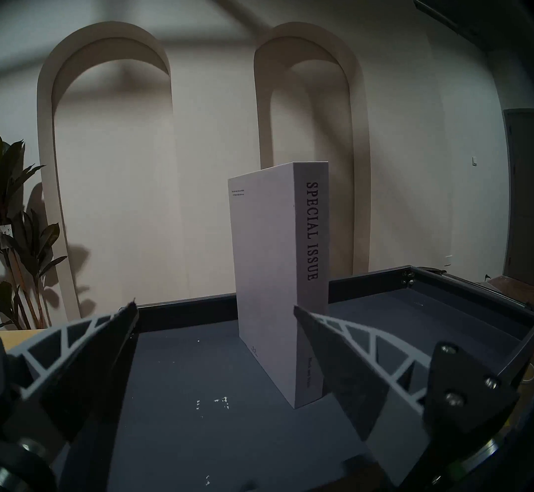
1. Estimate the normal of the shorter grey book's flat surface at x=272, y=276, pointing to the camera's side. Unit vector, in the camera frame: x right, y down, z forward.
x=-0.87, y=0.16, z=-0.47
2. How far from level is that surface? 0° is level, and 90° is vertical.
88 deg
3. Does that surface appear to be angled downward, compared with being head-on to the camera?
yes
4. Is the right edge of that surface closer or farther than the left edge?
closer
